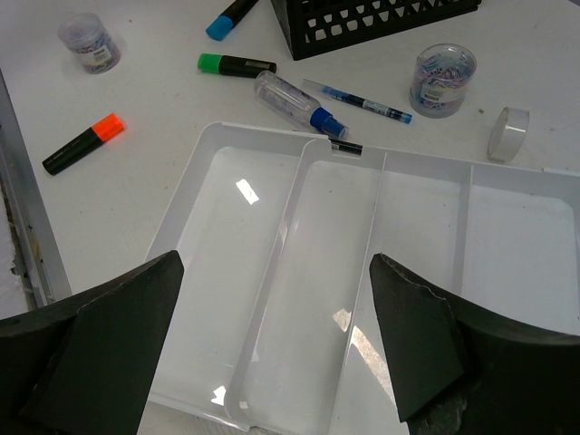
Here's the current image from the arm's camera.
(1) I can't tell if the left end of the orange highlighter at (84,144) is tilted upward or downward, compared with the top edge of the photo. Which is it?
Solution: down
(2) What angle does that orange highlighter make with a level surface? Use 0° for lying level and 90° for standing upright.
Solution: 1°
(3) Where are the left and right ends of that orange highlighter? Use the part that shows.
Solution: (46,170) and (119,119)
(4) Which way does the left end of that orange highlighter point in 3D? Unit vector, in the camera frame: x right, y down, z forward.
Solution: [-0.76, 0.62, -0.19]
